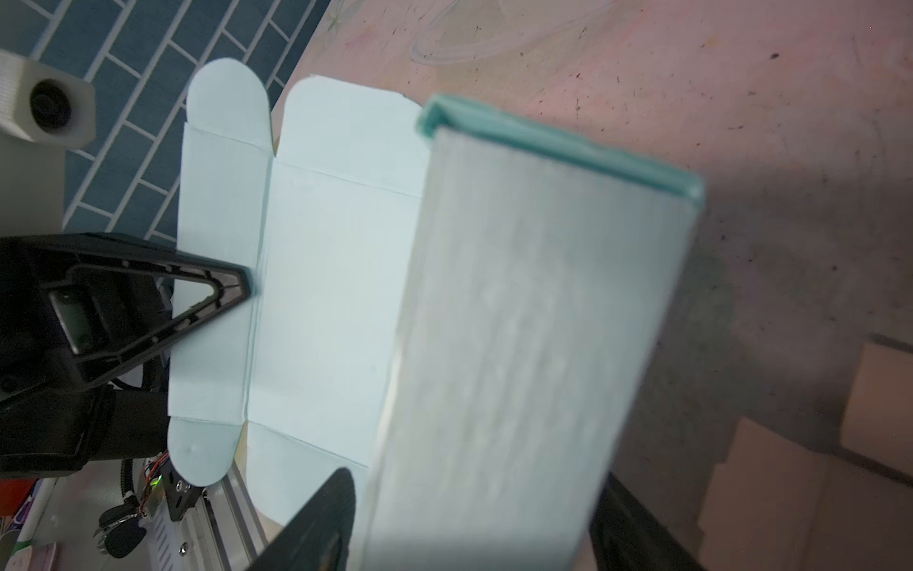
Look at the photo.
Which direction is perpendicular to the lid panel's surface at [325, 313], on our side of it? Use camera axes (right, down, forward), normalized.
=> [-0.21, 0.12, -0.97]
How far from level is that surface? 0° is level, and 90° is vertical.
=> 34°.
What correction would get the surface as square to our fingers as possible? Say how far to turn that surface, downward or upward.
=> Turn it 18° down.
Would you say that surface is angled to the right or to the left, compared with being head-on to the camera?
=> Left.
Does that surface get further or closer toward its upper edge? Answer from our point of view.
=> Closer.
